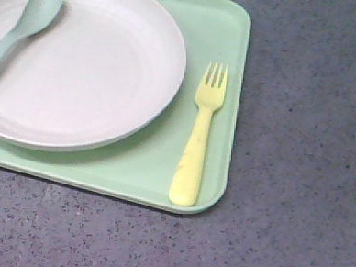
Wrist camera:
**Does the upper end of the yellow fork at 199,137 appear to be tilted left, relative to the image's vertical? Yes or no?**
No.

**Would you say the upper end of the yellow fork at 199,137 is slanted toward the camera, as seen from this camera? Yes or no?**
No.

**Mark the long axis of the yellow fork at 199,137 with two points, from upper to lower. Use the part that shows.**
219,63 and 180,205

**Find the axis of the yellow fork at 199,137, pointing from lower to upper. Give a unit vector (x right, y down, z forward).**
x=0.20, y=-0.71, z=0.68

